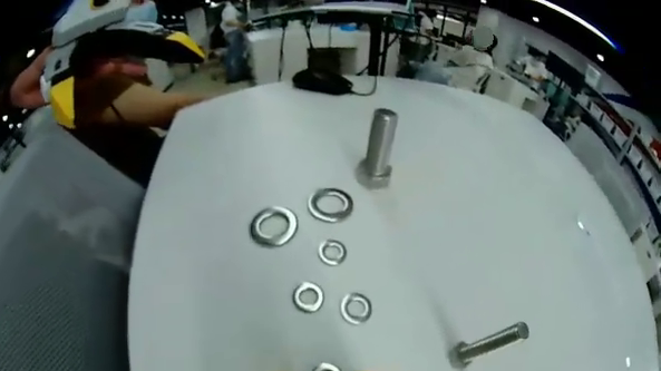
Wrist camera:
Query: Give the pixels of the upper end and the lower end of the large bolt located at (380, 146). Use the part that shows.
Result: (385, 108) and (374, 185)
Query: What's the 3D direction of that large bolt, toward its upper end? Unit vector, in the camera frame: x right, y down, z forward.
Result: x=0.00, y=-0.76, z=-0.65
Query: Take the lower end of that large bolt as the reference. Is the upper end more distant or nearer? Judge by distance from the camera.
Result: nearer
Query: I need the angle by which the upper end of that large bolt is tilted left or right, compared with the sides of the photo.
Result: 8 deg right
